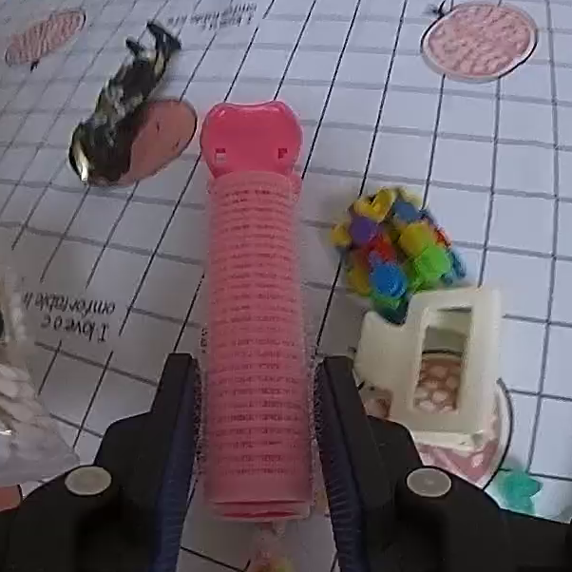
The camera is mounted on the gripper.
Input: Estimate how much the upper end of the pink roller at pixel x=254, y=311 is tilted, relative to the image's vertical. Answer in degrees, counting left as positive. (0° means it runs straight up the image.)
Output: 0
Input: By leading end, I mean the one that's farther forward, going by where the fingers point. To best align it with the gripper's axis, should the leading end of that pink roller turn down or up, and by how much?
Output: turn it 39° down
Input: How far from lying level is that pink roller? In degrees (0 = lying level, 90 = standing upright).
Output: 1°
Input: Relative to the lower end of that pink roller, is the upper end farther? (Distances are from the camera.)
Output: yes
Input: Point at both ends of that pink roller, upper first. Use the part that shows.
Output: x=253, y=102 and x=254, y=520
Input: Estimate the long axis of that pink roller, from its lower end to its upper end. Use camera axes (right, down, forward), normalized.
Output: x=-0.03, y=-0.87, z=0.49
